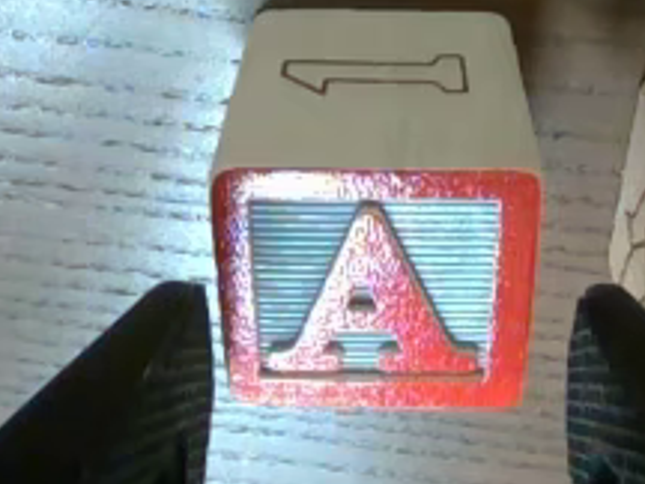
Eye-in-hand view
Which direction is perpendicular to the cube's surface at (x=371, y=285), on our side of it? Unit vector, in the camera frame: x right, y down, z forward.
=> (-0.03, 0.60, -0.80)
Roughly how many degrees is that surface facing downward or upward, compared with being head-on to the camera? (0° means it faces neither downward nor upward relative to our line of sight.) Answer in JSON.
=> {"direction": "down", "degrees": 39}
